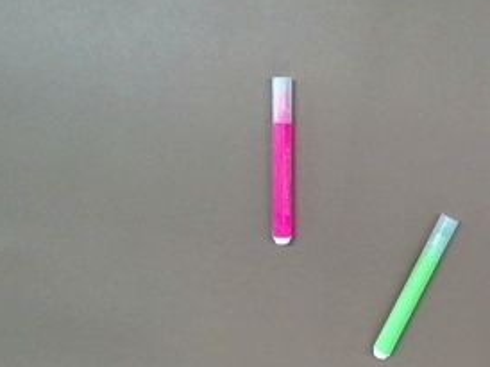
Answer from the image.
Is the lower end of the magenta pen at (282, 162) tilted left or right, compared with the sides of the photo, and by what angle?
0°
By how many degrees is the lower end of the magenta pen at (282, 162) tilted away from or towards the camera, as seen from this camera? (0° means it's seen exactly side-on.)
4° away
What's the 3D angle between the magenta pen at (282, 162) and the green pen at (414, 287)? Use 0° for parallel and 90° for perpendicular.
24°
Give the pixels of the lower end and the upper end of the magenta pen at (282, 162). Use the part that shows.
(282, 244) and (282, 77)
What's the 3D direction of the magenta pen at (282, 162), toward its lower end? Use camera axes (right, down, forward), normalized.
(0.00, 1.00, 0.10)
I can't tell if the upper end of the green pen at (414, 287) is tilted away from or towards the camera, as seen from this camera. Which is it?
towards
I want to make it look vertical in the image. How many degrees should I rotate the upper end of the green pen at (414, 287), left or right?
turn it 27° left
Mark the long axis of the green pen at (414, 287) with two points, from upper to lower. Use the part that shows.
(450, 217) and (379, 358)
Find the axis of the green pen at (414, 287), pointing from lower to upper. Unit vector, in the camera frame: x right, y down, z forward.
(0.39, -0.90, -0.19)
